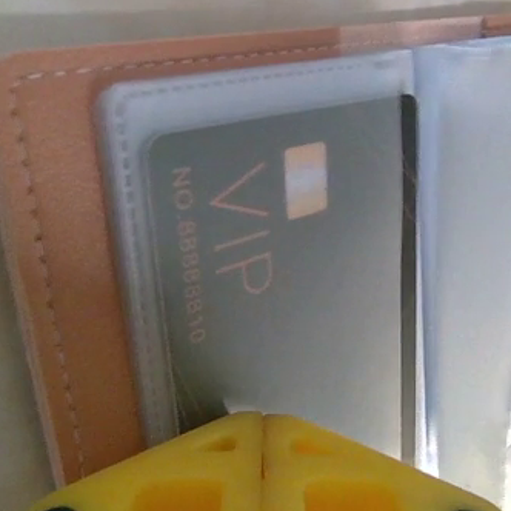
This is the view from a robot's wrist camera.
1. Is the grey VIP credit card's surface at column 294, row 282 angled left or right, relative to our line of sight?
Right
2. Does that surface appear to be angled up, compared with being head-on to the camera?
No
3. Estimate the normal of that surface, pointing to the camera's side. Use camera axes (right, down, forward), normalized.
[0.63, 0.17, -0.76]
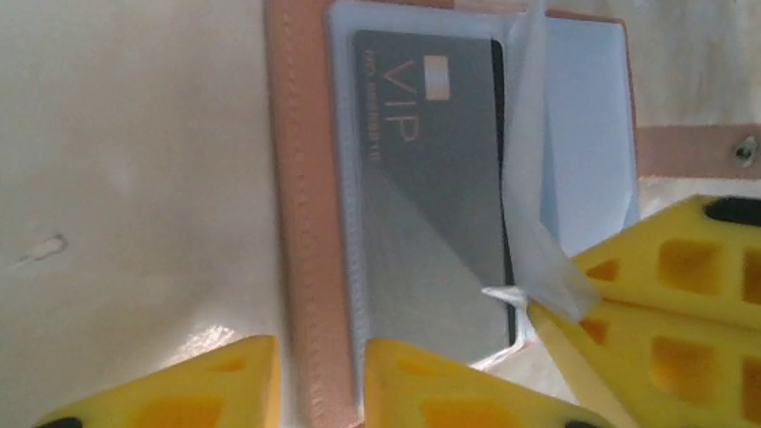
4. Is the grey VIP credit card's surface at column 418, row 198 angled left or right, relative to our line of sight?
Right
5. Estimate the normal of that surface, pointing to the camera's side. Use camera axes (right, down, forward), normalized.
[0.63, 0.14, -0.77]
